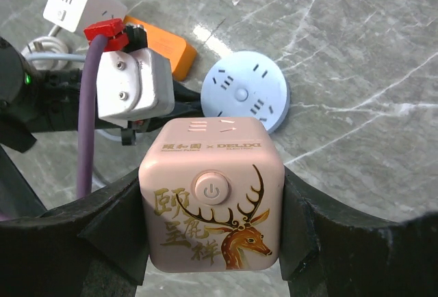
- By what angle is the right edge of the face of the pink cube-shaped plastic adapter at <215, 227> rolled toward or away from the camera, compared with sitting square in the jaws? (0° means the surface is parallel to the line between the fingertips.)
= Away by 1 degree.
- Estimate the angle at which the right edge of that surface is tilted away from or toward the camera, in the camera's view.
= Toward by 1 degree.
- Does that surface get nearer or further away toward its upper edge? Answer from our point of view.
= Nearer.
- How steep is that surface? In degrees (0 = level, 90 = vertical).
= 24 degrees.
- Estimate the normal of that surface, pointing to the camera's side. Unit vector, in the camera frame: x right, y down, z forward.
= x=-0.01, y=0.30, z=-0.95
